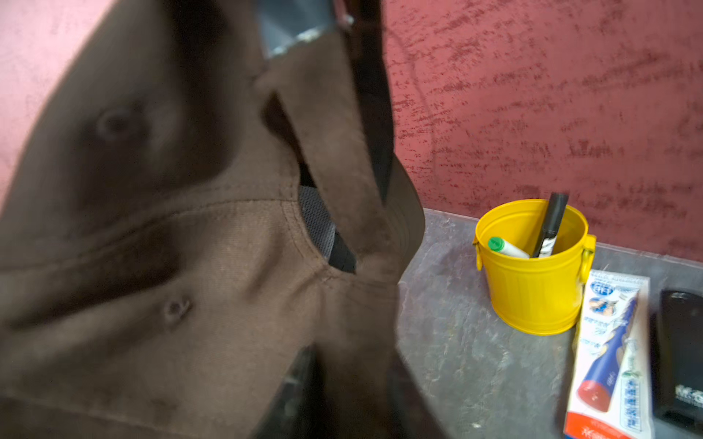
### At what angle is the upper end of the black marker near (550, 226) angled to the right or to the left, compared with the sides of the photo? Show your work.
Ends: upper (561, 192); lower (540, 259)
Result: to the right by 17 deg

